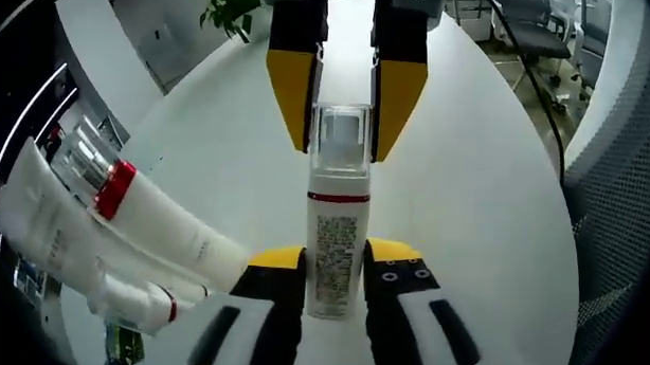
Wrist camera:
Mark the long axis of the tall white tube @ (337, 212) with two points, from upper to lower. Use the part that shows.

(341, 104) and (331, 318)

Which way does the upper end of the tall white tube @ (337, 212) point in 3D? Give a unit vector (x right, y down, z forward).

x=0.04, y=-0.99, z=-0.11

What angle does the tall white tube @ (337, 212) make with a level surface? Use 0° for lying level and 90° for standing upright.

38°

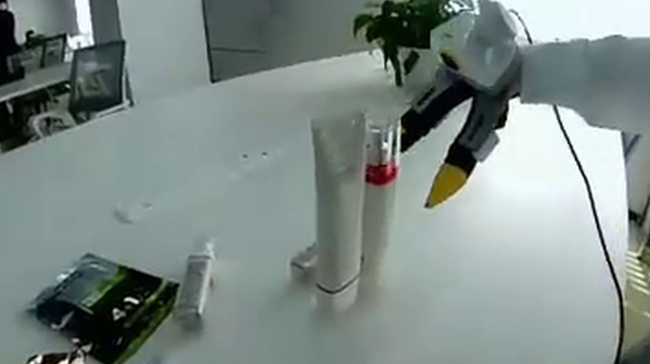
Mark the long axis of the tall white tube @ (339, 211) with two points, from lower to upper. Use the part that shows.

(335, 309) and (340, 111)

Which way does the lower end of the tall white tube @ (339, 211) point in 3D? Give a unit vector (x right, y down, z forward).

x=0.00, y=0.90, z=0.44

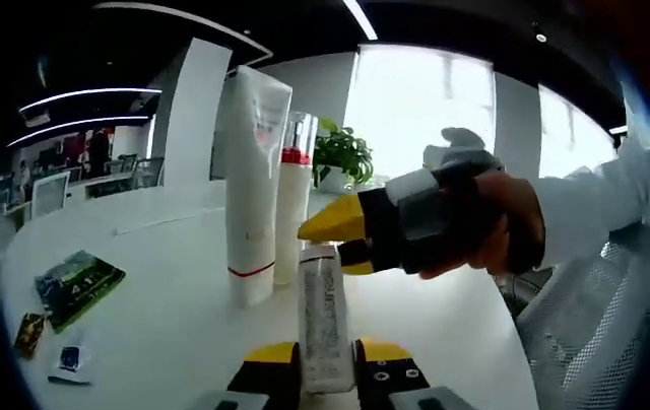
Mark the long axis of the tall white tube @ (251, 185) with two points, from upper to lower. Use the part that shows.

(264, 67) and (255, 305)

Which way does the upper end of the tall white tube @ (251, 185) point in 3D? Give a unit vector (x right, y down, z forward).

x=0.09, y=-0.98, z=-0.16

